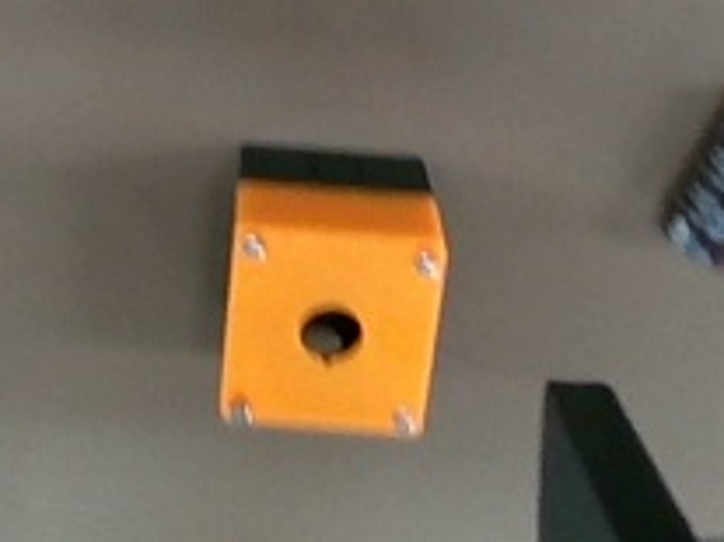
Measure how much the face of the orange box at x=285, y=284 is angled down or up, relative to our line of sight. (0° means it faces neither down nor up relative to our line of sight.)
31 degrees down

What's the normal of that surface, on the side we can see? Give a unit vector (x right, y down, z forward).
(0.05, 0.50, -0.86)

